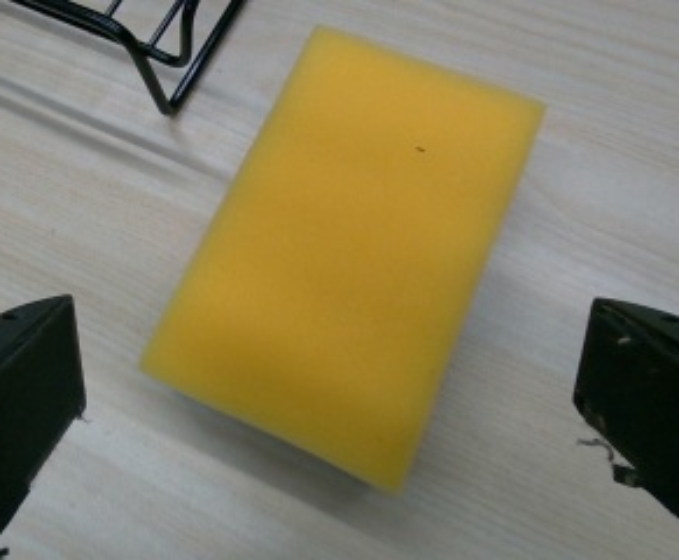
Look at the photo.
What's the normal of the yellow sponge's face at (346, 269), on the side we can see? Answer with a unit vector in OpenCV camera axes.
(0.03, -0.25, -0.97)
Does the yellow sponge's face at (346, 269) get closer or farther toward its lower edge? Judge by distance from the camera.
Closer.
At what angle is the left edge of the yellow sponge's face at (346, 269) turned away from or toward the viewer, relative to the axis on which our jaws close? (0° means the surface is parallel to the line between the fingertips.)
Away by 5 degrees.
